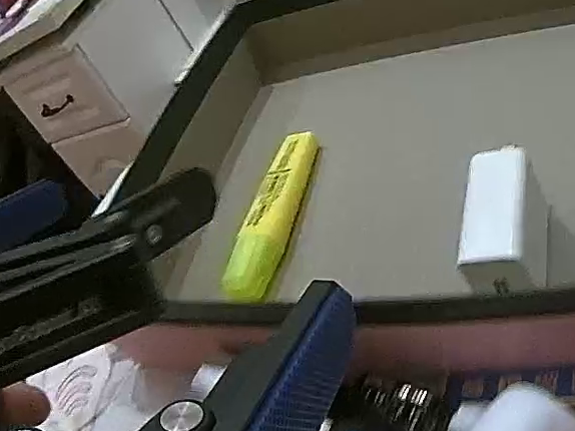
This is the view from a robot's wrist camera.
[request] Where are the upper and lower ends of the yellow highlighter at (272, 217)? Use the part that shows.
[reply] (310, 132) and (237, 304)
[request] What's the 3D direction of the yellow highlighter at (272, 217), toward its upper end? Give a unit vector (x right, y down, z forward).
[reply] (0.33, -0.77, 0.54)
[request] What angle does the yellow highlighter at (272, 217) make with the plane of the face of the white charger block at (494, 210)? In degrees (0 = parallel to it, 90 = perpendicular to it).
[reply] 3°
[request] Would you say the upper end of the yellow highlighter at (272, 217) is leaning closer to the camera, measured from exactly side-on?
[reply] no
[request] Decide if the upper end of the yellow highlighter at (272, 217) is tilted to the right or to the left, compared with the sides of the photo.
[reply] to the right
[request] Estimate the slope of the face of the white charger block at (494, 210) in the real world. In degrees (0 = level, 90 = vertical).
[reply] 1°
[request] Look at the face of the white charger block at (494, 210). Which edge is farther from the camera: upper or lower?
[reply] the upper edge
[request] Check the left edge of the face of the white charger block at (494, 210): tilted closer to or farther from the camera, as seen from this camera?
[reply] farther from the camera
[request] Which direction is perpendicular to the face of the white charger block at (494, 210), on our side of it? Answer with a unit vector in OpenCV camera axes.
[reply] (-0.51, -0.60, -0.62)
